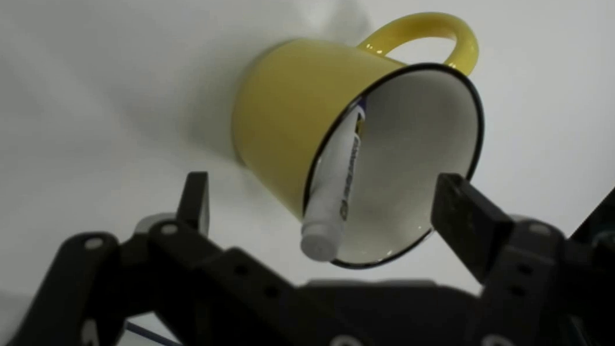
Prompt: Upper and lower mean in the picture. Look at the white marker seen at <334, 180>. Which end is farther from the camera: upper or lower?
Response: upper

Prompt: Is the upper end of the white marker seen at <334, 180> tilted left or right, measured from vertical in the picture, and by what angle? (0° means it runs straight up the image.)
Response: right by 14°

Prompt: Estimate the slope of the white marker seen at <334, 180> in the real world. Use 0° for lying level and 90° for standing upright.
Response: 46°

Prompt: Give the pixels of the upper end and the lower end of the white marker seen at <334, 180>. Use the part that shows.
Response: <353, 102> and <314, 260>

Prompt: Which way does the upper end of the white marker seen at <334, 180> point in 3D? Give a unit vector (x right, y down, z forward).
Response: [0.21, -0.63, 0.75]

